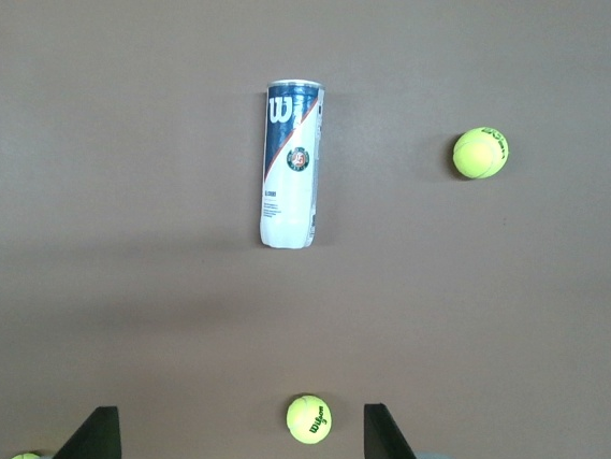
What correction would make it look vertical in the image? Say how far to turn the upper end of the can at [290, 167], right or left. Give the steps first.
Ends: upper [291, 80]; lower [289, 248]
Result: turn it 1 degree left

